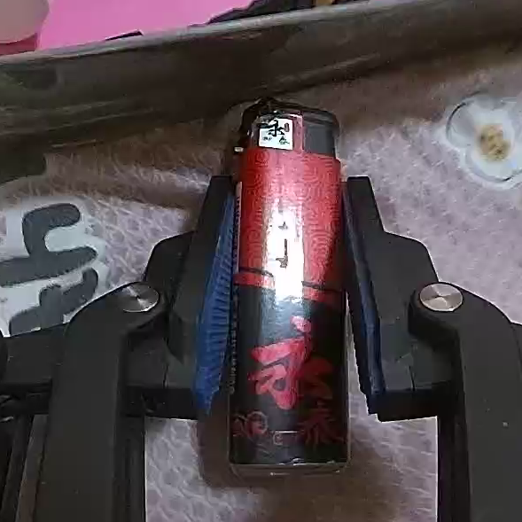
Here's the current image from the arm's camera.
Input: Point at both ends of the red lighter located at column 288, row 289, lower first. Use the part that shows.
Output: column 282, row 474 and column 293, row 101
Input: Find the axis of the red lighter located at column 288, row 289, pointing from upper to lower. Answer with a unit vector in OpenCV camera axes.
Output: [-0.05, 0.97, -0.23]
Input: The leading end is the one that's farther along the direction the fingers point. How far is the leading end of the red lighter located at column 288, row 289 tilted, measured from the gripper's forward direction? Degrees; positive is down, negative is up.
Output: -40
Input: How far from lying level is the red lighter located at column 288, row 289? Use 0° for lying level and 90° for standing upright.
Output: 3°
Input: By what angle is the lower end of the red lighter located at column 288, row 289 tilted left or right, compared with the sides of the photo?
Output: left by 2°
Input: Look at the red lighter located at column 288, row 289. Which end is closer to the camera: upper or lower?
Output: lower
